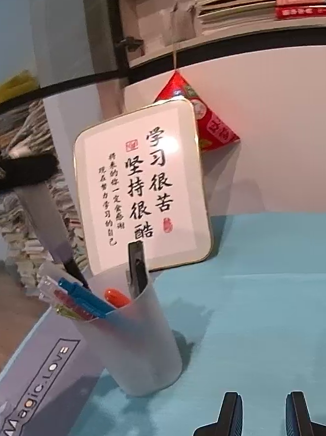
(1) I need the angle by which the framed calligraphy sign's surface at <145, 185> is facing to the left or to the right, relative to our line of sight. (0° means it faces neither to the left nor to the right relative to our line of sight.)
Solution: 21 degrees to the left
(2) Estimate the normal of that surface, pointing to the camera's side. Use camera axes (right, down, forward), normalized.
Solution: x=-0.30, y=-0.03, z=-0.95
